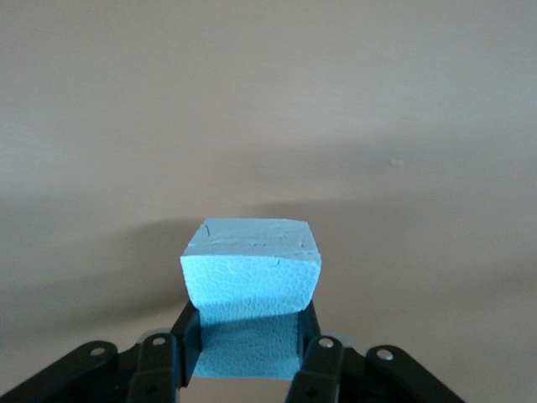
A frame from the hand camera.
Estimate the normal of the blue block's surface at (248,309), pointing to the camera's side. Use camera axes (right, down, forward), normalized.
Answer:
x=-0.01, y=0.28, z=-0.96
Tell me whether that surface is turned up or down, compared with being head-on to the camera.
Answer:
down
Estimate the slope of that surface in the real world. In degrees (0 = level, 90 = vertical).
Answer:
17 degrees
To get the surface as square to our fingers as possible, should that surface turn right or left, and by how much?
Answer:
0 degrees
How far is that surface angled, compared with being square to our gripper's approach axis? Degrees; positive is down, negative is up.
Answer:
12
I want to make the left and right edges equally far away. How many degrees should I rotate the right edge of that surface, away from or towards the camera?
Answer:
turn it 5 degrees away from the camera
